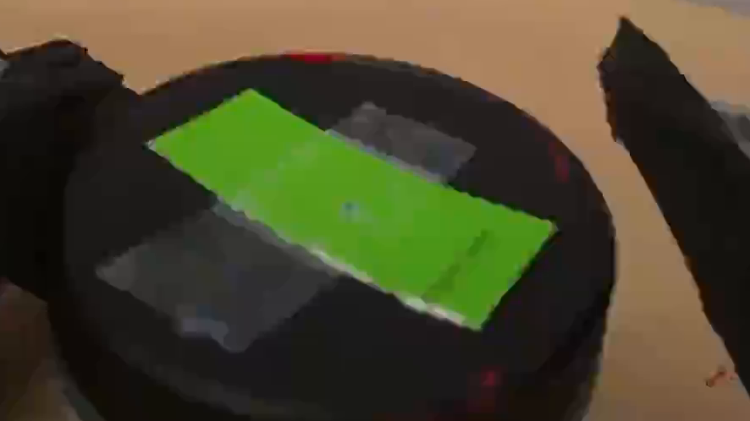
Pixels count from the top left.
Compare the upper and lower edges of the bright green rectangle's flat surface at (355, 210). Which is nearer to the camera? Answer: Lower.
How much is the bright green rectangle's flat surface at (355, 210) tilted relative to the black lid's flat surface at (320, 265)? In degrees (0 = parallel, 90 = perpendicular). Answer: 2 degrees.
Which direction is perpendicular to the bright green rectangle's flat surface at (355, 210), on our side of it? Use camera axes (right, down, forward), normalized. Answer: x=0.09, y=-0.72, z=-0.69
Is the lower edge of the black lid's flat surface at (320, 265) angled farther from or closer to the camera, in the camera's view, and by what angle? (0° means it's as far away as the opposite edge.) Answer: Closer by 41 degrees.
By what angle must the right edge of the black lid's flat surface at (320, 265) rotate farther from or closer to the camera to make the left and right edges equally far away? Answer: Turn it closer to the camera by 4 degrees.
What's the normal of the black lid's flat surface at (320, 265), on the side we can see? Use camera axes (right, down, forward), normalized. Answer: x=0.09, y=-0.70, z=-0.71
